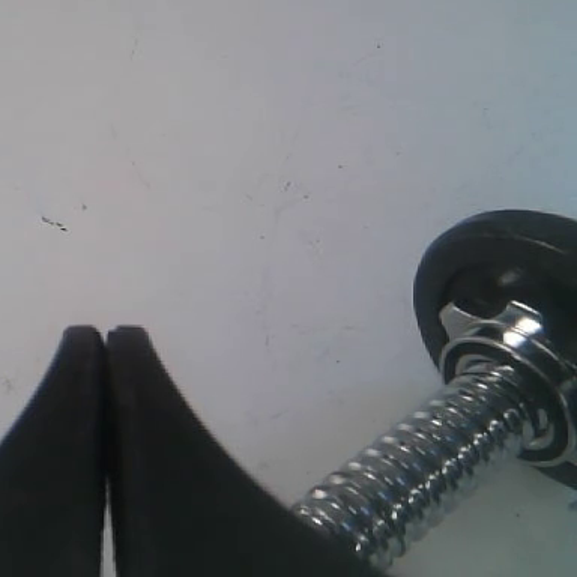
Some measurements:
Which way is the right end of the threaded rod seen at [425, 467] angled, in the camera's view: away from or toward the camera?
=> Away from the camera.
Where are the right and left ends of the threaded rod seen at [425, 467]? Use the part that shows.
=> [524, 379] and [327, 553]
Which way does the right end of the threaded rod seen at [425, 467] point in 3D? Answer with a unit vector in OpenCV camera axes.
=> x=0.70, y=-0.48, z=0.53
